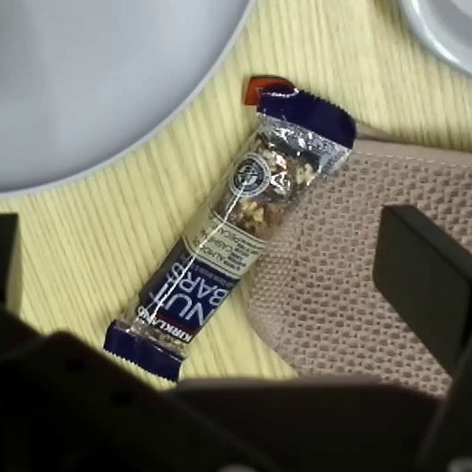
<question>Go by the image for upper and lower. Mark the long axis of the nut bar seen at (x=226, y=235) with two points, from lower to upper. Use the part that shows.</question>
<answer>(x=128, y=367) and (x=327, y=100)</answer>
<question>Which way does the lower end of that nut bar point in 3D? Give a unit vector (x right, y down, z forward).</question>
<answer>x=-0.56, y=0.76, z=0.32</answer>
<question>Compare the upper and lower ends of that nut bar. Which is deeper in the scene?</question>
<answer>The lower end</answer>
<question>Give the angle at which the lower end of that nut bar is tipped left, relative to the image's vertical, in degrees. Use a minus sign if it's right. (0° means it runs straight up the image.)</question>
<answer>37</answer>
